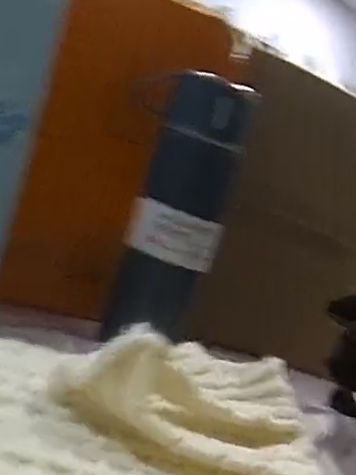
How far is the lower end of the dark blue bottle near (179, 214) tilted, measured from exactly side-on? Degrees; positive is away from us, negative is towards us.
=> 4
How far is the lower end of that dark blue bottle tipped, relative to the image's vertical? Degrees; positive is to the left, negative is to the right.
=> 17
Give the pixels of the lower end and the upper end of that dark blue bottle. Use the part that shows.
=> (133, 351) and (219, 77)
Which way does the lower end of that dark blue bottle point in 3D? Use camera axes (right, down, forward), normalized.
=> [-0.33, 0.94, 0.10]
